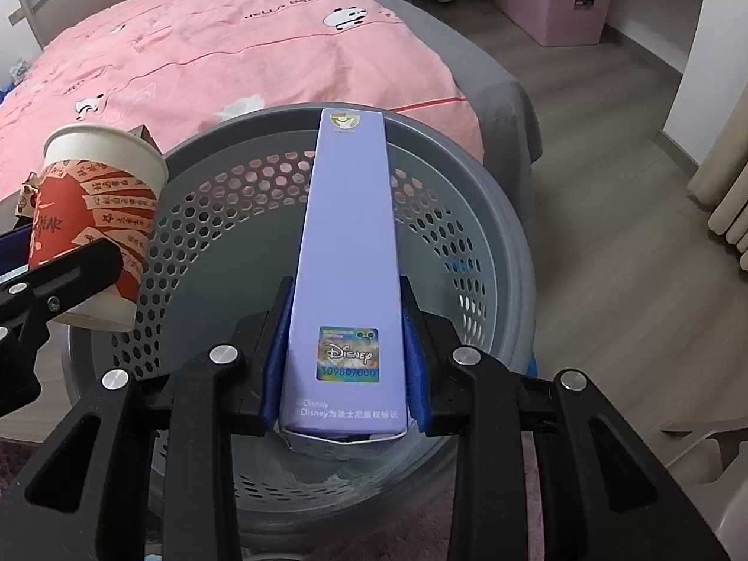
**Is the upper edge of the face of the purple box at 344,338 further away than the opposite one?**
yes

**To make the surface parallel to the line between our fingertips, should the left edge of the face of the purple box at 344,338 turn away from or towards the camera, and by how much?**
0 deg

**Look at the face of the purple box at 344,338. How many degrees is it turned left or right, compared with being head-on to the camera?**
right by 1 deg

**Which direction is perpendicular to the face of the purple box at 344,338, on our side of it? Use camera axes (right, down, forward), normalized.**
x=0.07, y=-0.57, z=-0.82

